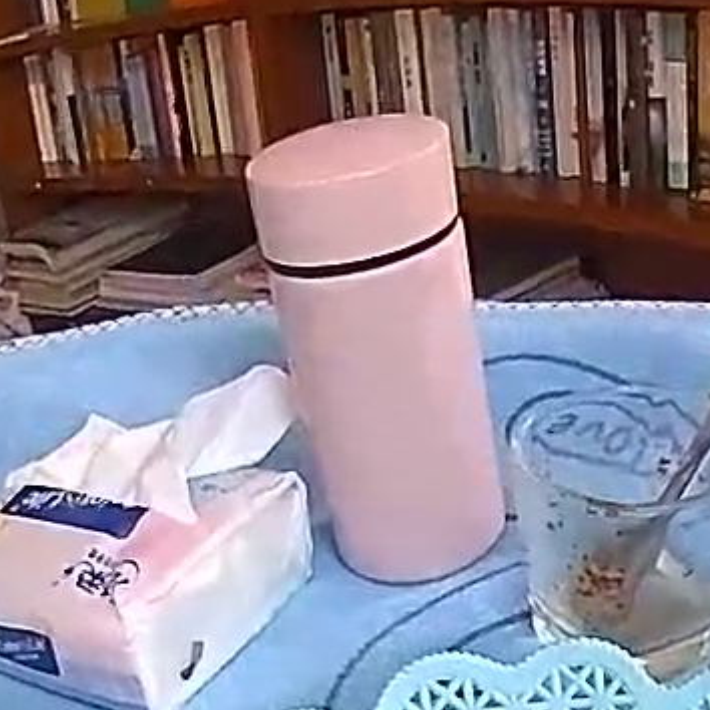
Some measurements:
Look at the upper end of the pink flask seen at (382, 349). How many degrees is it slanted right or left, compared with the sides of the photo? 11 deg left.
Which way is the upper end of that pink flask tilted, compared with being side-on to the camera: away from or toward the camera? Toward the camera.
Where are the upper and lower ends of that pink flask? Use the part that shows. (341, 120) and (431, 580)
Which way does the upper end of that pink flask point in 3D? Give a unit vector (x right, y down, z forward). (-0.20, -0.86, -0.47)
